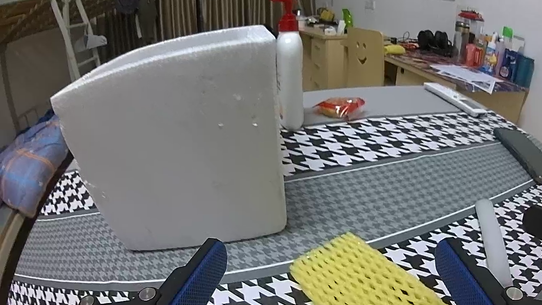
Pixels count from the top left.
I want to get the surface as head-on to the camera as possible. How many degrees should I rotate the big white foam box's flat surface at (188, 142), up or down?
turn it 29 degrees up
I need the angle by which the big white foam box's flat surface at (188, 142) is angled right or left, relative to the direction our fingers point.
18 degrees right
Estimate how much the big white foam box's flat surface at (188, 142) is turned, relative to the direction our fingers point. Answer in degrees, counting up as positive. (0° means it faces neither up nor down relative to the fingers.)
-21
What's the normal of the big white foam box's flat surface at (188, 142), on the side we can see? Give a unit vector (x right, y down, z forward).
[0.11, 0.52, -0.85]
